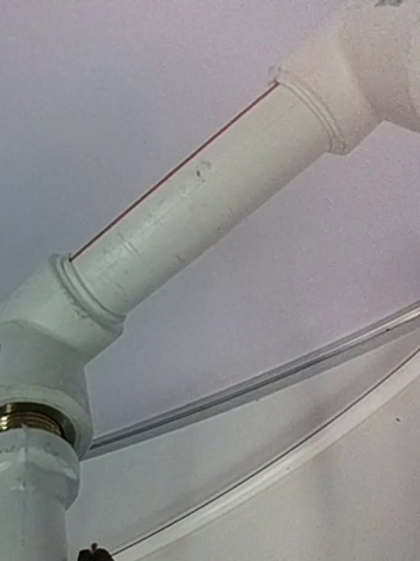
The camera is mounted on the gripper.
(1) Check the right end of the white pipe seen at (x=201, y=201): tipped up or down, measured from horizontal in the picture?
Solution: Up.
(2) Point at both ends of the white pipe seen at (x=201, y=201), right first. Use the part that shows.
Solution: (x=311, y=109) and (x=91, y=292)
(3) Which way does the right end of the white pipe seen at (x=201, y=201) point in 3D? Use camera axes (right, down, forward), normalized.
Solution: [0.79, -0.60, -0.10]
